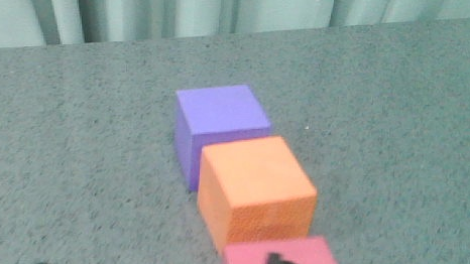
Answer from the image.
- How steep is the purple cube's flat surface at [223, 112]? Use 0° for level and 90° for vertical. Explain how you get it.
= Normal (right, down, forward): x=0.09, y=-0.80, z=-0.59
Up: x=0.10, y=-0.80, z=-0.59
Result: 0 degrees
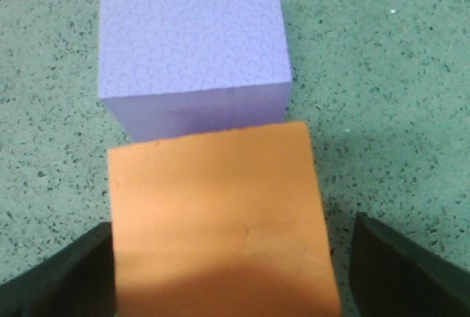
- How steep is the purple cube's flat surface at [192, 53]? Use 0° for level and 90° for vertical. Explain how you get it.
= Normal (right, down, forward): x=-0.04, y=-0.31, z=-0.95
Up: x=-0.03, y=-0.33, z=-0.94
Result: 1 degree
